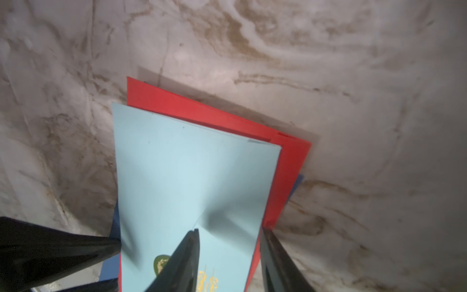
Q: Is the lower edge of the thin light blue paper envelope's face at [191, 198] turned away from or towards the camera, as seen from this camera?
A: away
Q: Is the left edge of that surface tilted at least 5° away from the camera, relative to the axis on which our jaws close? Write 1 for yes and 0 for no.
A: 1
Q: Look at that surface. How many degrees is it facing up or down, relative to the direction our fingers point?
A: up by 14°
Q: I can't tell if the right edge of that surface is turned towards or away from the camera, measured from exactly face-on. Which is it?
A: towards
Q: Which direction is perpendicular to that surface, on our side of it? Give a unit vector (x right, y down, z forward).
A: (-0.30, 0.21, -0.93)
